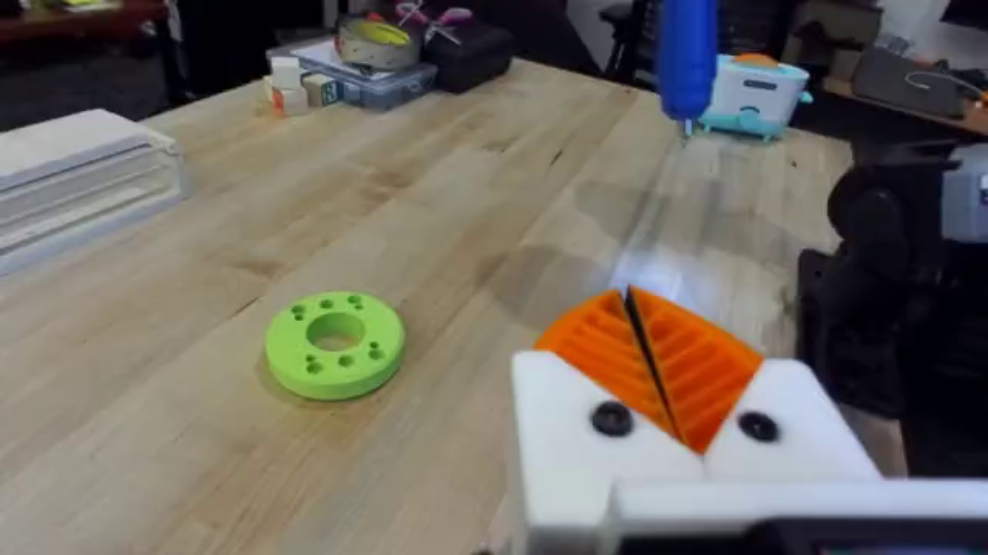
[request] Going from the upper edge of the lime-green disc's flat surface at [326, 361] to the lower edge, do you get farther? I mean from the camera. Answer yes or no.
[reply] no
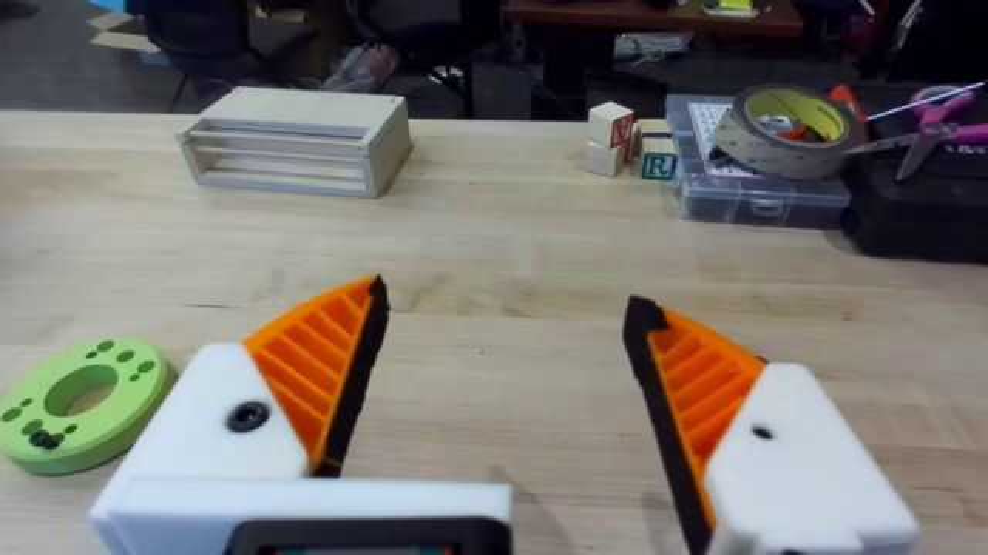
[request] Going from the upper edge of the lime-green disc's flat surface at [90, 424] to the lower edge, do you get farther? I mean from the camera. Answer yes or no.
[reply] no
